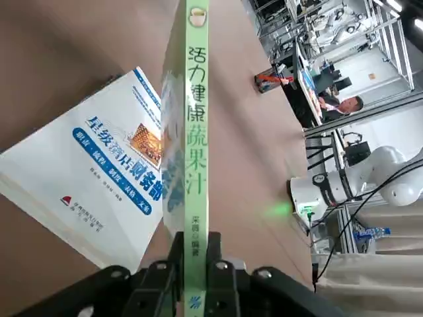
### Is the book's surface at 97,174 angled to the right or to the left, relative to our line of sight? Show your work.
Normal (right, down, forward): (0.80, -0.29, -0.53)
Result: right

